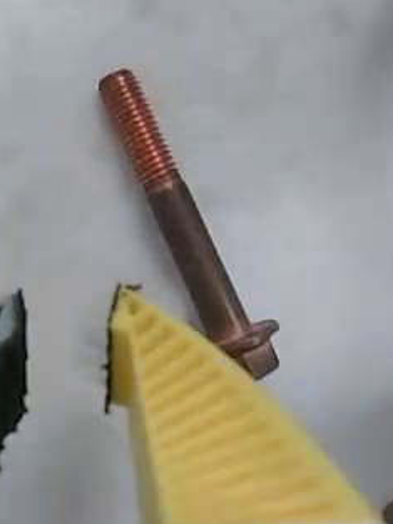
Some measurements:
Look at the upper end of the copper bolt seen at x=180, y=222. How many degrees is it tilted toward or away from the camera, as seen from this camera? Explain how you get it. Ends: upper x=108, y=74; lower x=256, y=380
Axis, lower to upper (right, down, forward): (-0.42, -0.90, -0.11)
Result: toward by 4°
